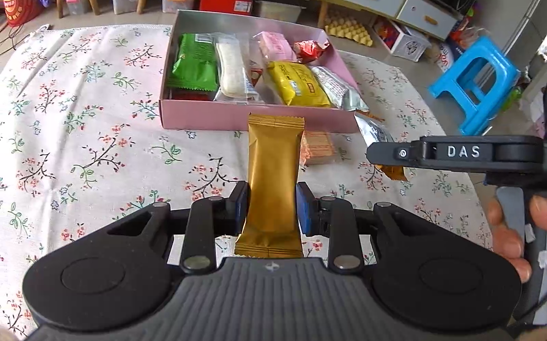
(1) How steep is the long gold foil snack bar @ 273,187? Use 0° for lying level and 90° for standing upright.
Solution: 13°
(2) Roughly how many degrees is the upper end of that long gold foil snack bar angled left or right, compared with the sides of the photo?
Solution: right by 1°
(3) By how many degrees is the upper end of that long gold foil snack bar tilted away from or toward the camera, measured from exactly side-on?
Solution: away by 14°
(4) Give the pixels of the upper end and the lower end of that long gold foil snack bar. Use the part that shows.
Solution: 274,115 and 271,258
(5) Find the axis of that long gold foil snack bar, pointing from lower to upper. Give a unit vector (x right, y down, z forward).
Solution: [0.02, -0.96, 0.28]
